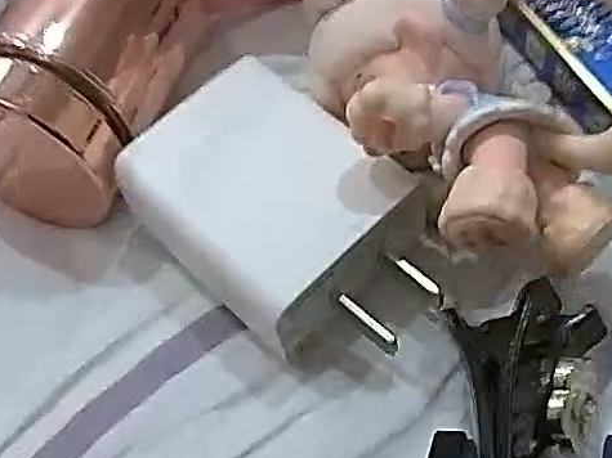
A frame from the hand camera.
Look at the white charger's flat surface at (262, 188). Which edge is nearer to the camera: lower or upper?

the lower edge

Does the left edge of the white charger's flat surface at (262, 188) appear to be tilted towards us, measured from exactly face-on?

no

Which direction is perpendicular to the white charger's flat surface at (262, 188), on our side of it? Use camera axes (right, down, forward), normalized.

x=-0.14, y=-0.49, z=-0.86

